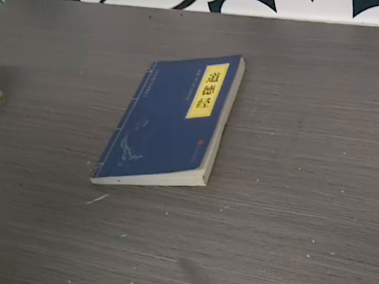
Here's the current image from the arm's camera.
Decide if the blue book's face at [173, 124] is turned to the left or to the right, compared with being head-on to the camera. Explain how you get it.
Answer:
Normal (right, down, forward): x=-0.39, y=-0.69, z=-0.61
Result: left
